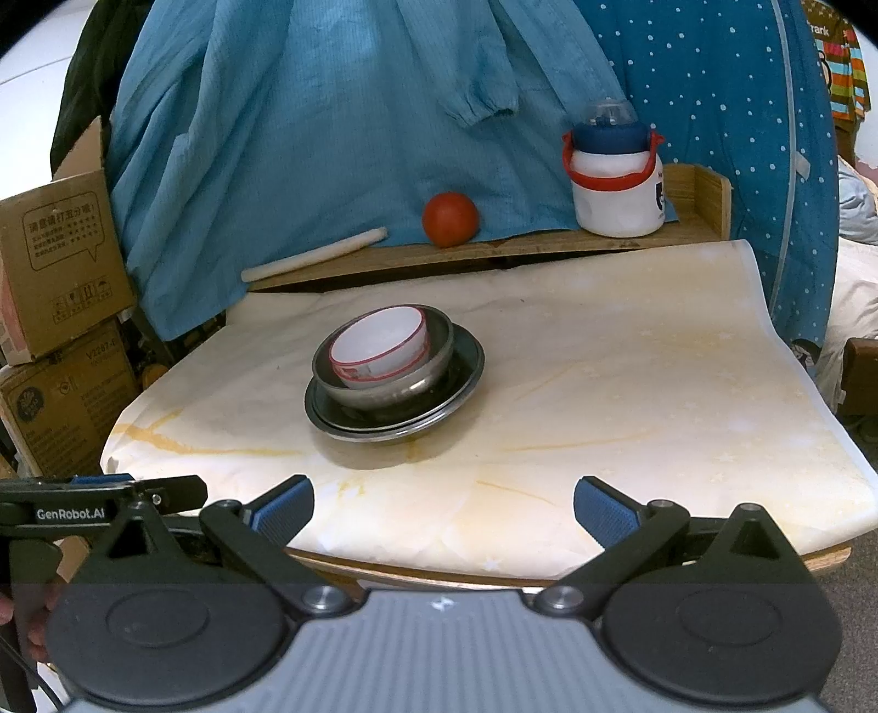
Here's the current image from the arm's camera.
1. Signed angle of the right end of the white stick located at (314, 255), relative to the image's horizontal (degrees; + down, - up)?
-17
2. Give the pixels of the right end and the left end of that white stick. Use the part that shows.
(388, 235) and (241, 280)
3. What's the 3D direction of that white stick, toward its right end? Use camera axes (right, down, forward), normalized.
(0.97, -0.24, 0.01)
